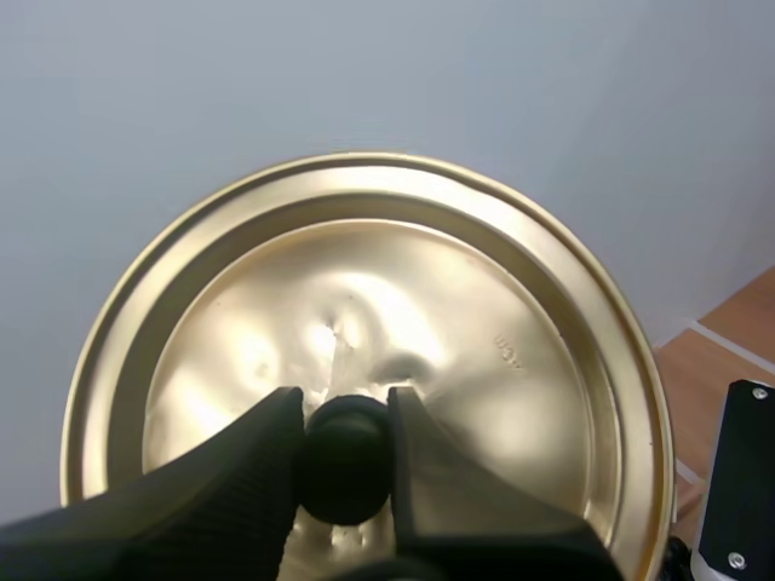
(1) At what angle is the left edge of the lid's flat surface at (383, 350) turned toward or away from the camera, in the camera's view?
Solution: 5° away from the camera.
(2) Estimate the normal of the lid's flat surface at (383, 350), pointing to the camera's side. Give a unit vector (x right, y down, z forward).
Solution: (-0.08, -0.10, -0.99)
